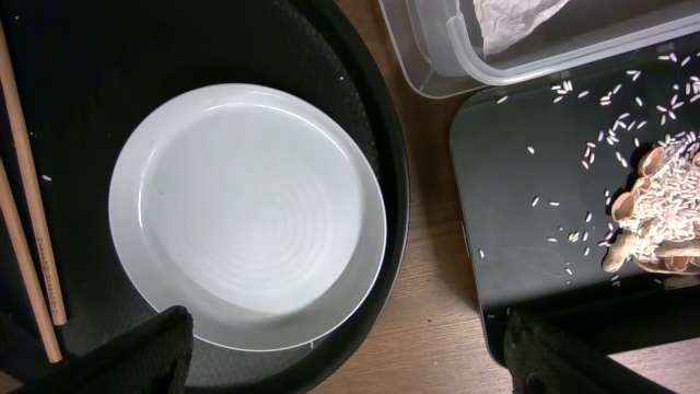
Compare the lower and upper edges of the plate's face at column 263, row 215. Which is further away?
lower
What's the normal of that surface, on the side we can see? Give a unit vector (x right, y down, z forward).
(-0.03, 0.25, -0.97)
